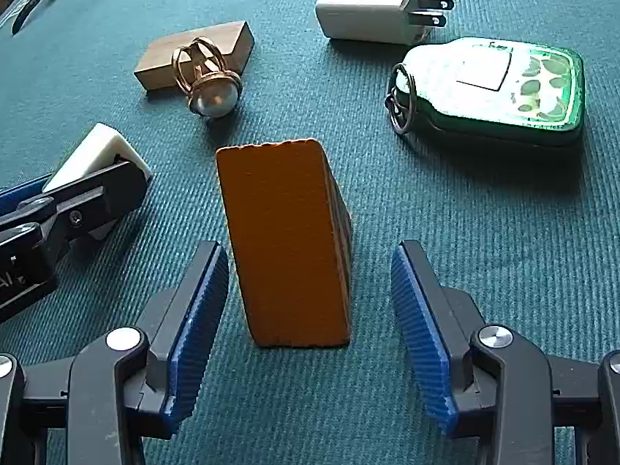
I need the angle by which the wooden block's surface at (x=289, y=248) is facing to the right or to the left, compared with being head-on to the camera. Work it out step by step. Normal (right, down, forward): [-0.19, 0.28, -0.94]
Result: left by 14°
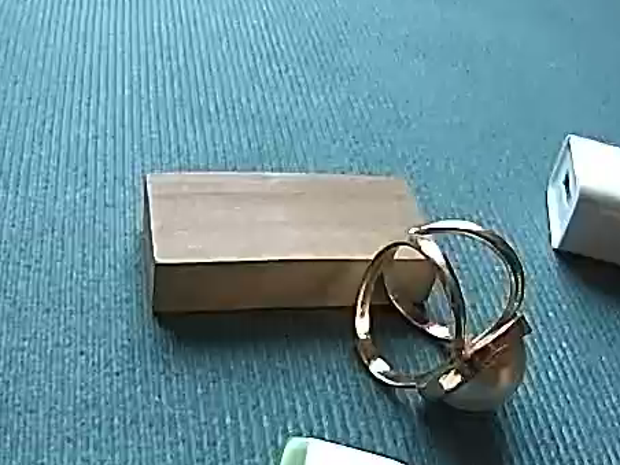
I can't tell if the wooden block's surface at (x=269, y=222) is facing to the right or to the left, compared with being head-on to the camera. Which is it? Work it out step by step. Normal (right, down, forward): [0.21, -0.74, -0.65]
Result: right
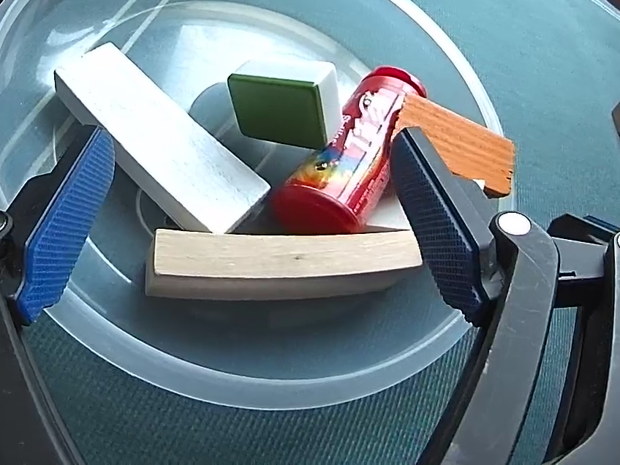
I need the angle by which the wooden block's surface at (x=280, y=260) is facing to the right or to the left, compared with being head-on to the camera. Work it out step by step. Normal (right, down, forward): [0.40, -0.36, -0.84]
Result: right by 22°
